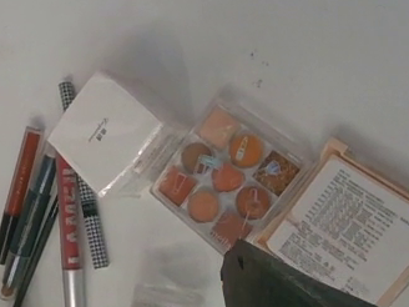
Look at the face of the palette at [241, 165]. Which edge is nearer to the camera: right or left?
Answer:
right
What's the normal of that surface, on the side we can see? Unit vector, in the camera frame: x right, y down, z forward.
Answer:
x=-0.35, y=-0.08, z=-0.93
